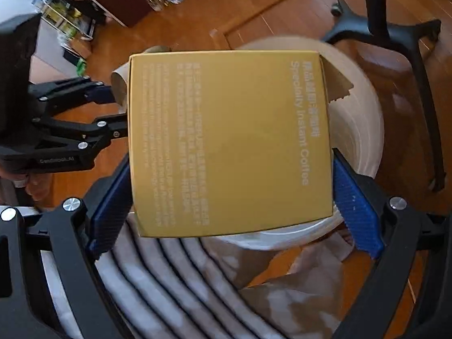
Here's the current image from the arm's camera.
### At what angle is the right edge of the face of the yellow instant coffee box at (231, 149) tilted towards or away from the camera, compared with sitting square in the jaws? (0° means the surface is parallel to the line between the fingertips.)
Away by 8 degrees.

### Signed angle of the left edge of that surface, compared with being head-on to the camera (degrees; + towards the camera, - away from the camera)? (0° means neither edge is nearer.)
7

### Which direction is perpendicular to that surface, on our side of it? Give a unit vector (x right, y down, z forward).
[0.10, 0.11, -0.99]

